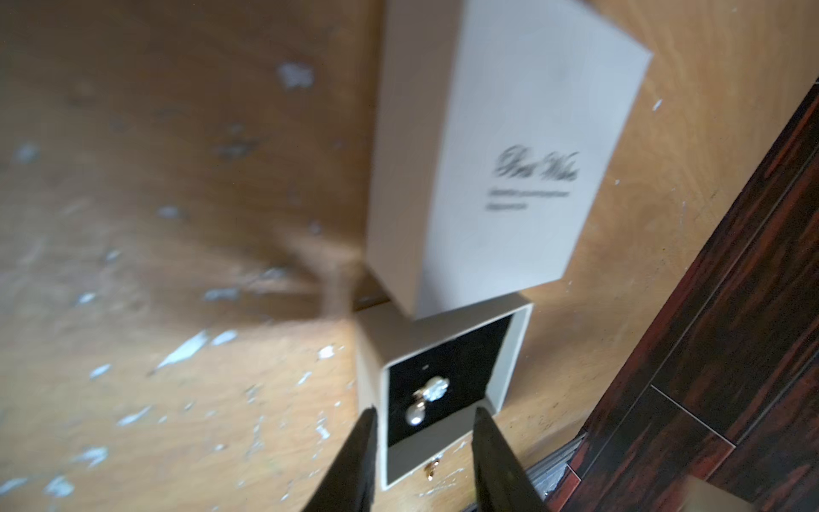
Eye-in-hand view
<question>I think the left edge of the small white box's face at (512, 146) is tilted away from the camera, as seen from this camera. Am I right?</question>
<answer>Nope.</answer>
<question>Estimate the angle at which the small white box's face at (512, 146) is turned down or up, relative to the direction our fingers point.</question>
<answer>4° down.</answer>
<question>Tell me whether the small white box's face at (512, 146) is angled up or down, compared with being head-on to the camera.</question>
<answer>Down.</answer>
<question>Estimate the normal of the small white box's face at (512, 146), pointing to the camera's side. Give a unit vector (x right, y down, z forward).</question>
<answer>(0.50, 0.44, -0.75)</answer>
